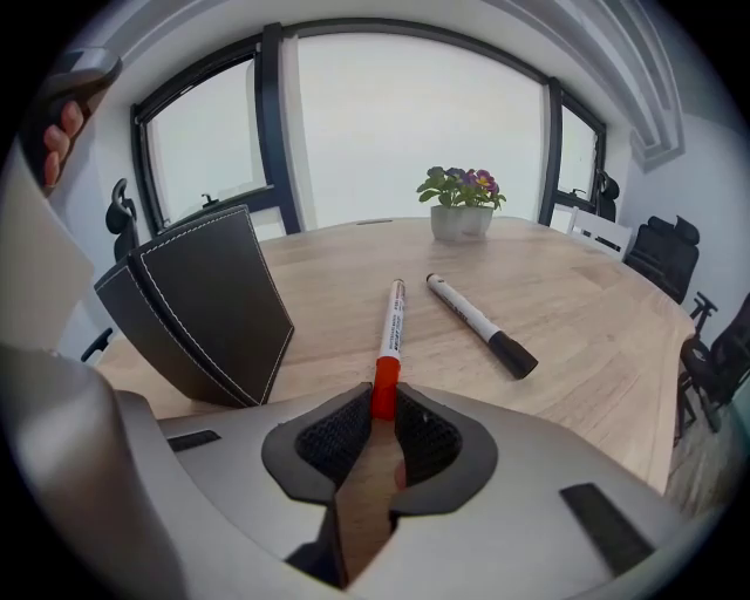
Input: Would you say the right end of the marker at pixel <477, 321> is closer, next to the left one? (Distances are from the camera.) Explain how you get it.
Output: Ends: right <529, 373>; left <427, 276>
Axis, left to right (right, down, forward): [0.30, 0.55, -0.78]
Result: Yes.
